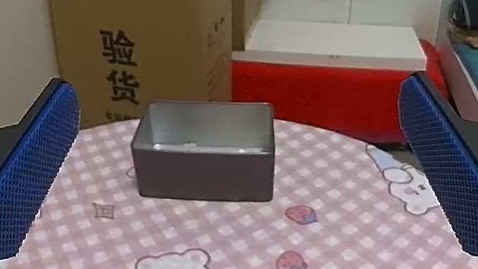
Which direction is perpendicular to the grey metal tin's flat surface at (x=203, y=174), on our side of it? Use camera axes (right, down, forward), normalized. (-0.02, 0.59, -0.81)
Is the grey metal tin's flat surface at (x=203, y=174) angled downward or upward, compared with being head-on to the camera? Downward
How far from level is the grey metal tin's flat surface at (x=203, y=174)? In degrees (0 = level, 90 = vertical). 89 deg
